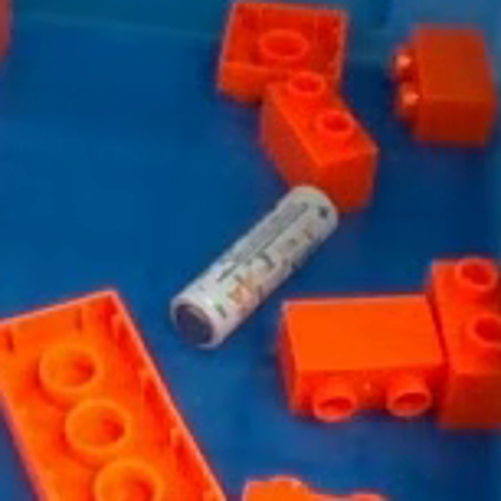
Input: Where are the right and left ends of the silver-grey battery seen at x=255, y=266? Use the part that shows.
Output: x=327, y=196 and x=183, y=337
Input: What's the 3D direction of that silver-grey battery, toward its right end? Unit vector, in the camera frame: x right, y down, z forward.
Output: [0.57, -0.55, 0.61]
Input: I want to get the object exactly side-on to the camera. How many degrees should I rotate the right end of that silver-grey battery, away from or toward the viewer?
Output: Turn it 38° toward the viewer.
